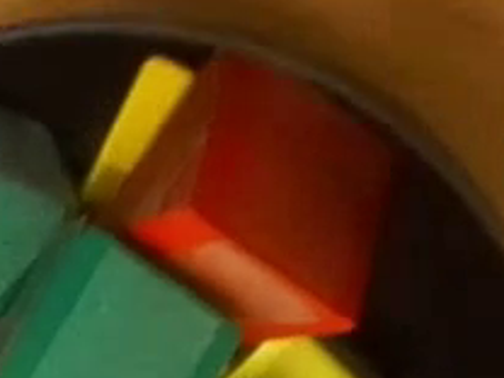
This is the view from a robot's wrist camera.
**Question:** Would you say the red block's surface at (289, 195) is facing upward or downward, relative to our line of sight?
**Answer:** up

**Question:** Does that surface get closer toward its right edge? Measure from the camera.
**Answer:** no

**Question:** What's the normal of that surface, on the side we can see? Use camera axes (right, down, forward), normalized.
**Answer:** (0.64, -0.39, -0.67)

